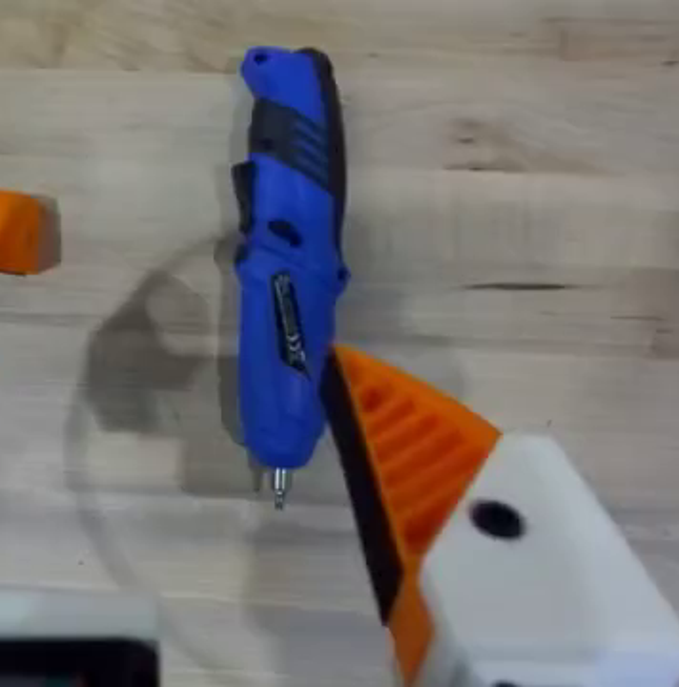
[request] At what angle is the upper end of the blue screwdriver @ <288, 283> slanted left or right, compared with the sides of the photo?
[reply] 3° right
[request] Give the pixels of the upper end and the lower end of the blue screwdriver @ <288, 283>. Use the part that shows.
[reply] <301, 46> and <277, 508>
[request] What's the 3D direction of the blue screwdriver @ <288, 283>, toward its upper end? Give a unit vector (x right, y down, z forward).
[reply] (0.05, -1.00, -0.01)
